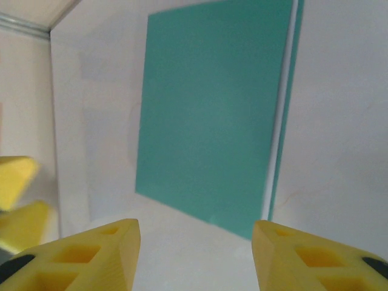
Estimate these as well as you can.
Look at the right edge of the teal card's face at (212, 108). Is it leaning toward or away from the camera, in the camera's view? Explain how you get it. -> Normal (right, down, forward): (-0.65, 0.02, -0.76)
Result: toward
